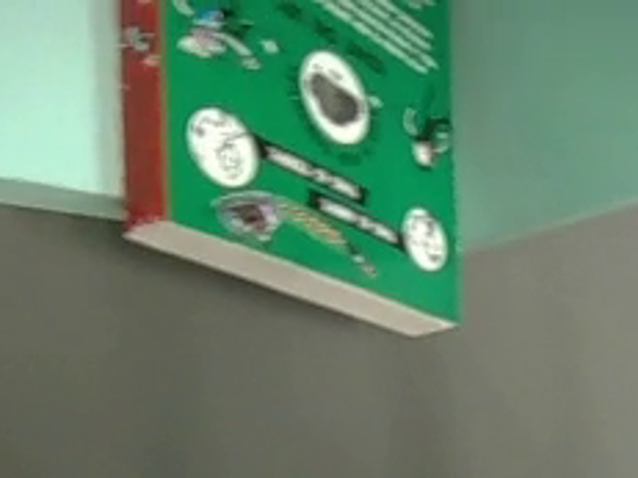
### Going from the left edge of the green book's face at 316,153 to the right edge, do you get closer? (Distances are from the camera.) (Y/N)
N

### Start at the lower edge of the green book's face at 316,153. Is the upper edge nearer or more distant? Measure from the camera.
More distant

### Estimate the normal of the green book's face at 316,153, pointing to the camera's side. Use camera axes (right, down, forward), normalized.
[0.66, -0.24, -0.71]

